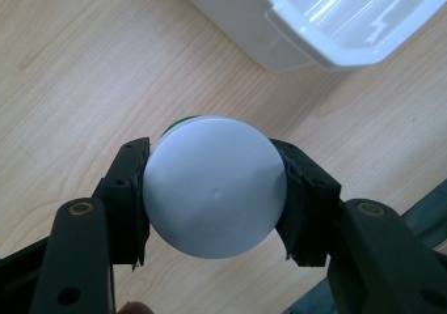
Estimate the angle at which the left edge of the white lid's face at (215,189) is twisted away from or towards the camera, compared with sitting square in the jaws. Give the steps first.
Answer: Normal (right, down, forward): (0.17, 0.13, -0.98)
Line between the fingertips: (0.99, 0.01, 0.16)
Result: 1° towards the camera
